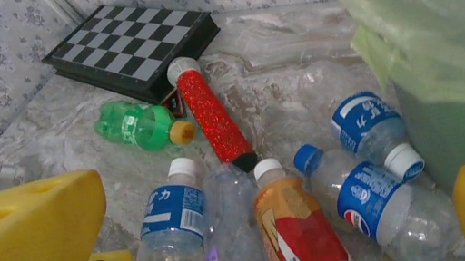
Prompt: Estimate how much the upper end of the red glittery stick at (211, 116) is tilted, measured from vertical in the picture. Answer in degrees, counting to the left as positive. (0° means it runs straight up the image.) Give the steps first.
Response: Ends: upper (182, 72); lower (241, 160)
Result: 34

